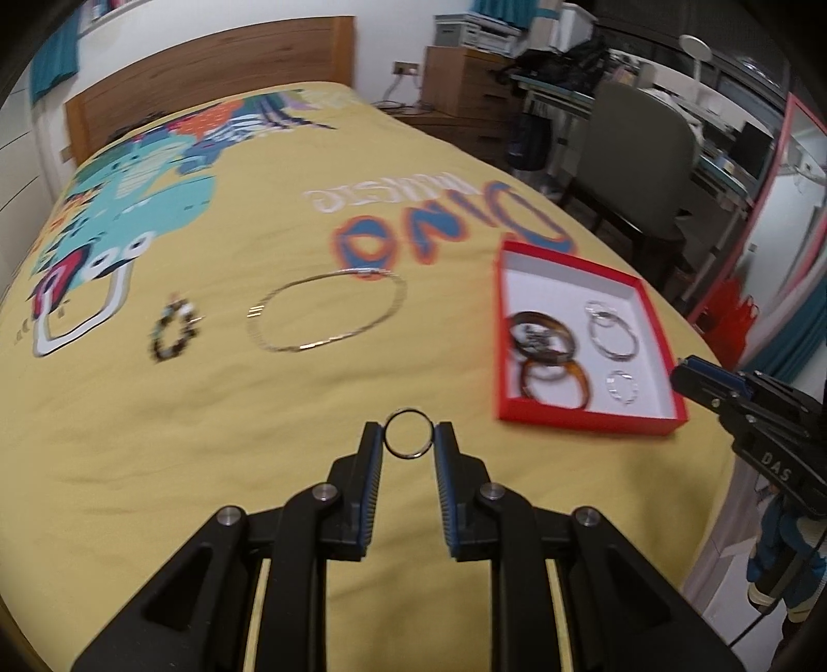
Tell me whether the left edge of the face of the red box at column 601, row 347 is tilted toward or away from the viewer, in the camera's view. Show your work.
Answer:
Normal (right, down, forward): x=0.08, y=-0.61, z=-0.79
Result: toward
